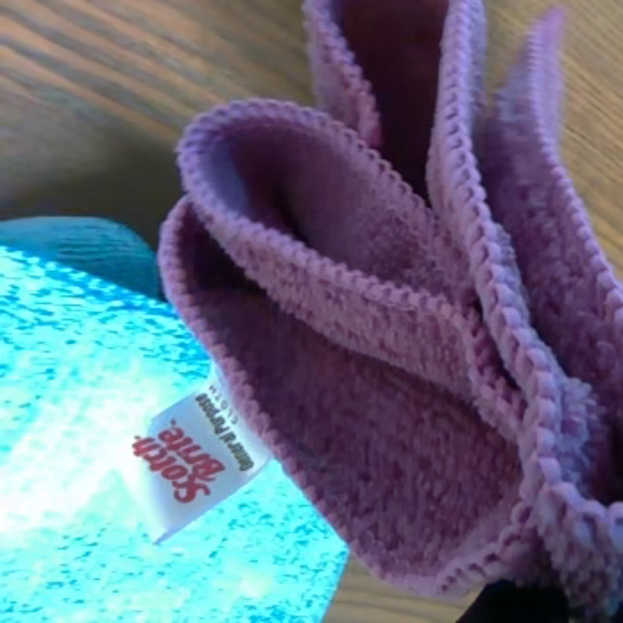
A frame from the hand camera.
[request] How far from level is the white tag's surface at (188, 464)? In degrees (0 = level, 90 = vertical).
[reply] 16 degrees
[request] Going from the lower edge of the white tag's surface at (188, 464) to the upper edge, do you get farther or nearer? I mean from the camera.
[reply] nearer
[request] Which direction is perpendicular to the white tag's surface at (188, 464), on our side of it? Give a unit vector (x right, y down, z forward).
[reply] [-0.03, 0.26, -0.97]
